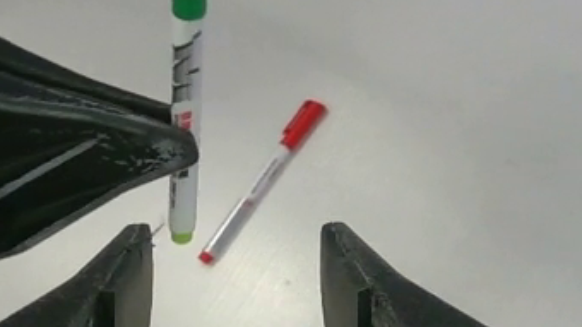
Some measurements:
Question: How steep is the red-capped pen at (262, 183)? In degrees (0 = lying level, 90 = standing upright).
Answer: 2 degrees

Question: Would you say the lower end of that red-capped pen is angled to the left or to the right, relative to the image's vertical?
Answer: To the left

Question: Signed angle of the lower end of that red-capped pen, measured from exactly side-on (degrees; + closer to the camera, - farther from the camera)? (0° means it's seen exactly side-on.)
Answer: 3

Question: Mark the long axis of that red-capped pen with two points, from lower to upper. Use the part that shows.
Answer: (205, 264) and (319, 101)

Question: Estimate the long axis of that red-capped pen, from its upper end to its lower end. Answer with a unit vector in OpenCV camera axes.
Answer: [-0.57, 0.81, -0.10]

